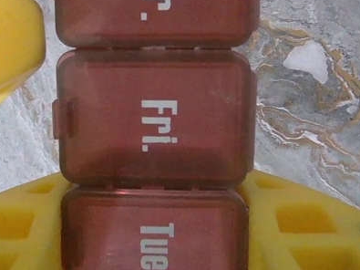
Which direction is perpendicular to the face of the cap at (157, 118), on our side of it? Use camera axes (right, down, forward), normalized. [0.00, 0.33, -0.95]
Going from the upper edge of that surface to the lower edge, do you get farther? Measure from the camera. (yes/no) Yes
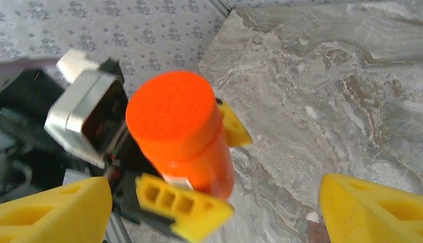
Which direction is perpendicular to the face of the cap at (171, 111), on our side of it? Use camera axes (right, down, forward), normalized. [-0.11, -0.52, -0.85]
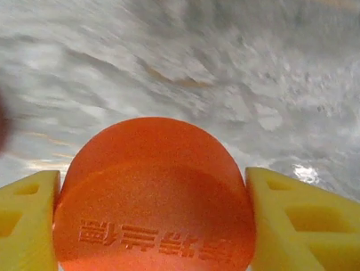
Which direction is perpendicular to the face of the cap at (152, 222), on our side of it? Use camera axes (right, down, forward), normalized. [0.05, 0.52, -0.85]
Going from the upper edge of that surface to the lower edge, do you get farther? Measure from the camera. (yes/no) Yes
